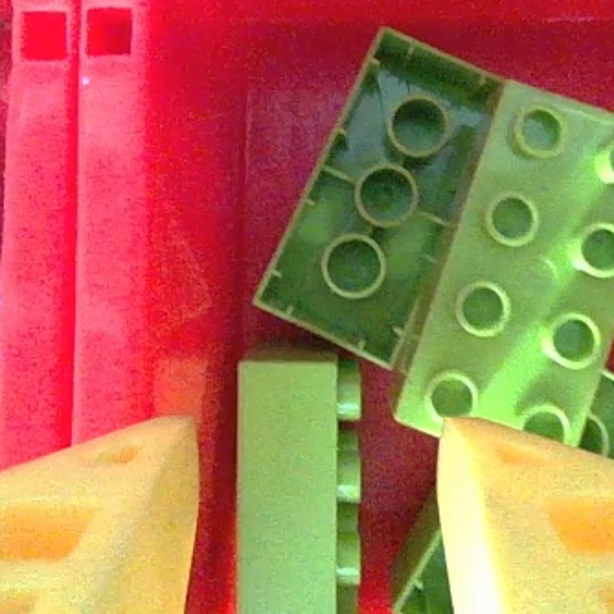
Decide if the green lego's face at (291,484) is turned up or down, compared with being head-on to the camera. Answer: Down.
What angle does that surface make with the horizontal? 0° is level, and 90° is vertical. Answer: 3°.
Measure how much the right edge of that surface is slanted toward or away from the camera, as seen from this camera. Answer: 3° toward.
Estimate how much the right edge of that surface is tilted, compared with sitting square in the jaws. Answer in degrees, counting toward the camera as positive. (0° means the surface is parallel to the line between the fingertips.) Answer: 1
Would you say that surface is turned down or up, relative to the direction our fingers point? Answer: Up.
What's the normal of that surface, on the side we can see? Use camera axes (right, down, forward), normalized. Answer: (-0.03, 0.08, -1.00)
